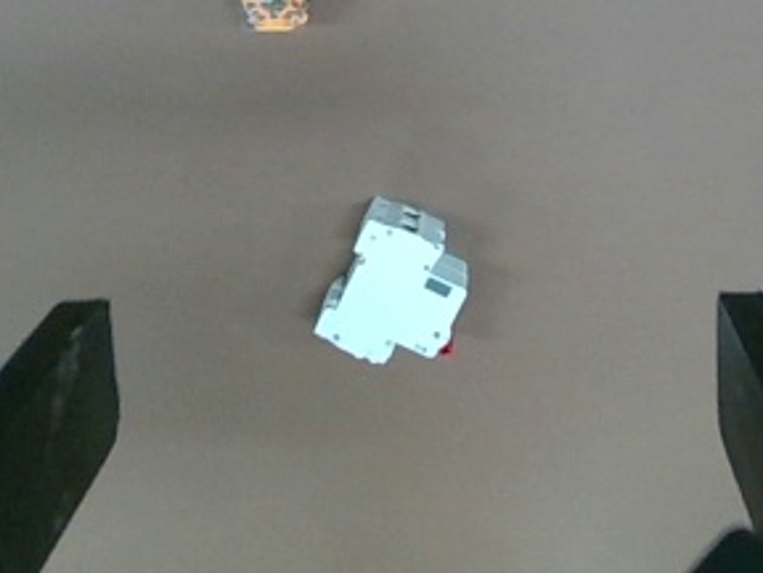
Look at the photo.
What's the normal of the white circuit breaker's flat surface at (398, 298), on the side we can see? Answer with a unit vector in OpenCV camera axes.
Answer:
x=-0.08, y=0.42, z=-0.90
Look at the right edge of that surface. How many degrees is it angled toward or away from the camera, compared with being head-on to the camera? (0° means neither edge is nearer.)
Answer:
toward by 4°
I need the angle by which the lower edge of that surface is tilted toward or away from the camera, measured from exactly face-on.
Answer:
away by 26°
